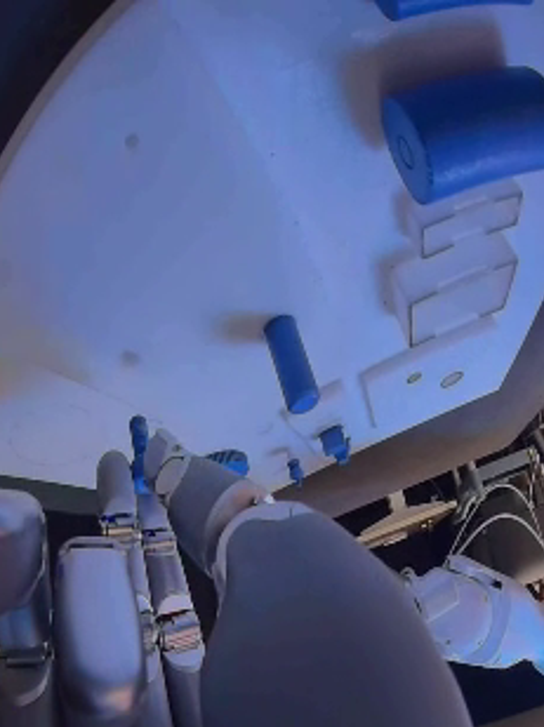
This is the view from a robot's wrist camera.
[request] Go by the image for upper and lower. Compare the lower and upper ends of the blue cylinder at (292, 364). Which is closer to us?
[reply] lower
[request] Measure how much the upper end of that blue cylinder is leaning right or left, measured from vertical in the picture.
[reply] 18 deg left
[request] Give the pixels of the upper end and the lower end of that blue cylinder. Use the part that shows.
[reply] (276, 317) and (306, 411)
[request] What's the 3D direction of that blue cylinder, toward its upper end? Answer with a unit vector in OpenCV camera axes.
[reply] (-0.28, -0.78, 0.56)
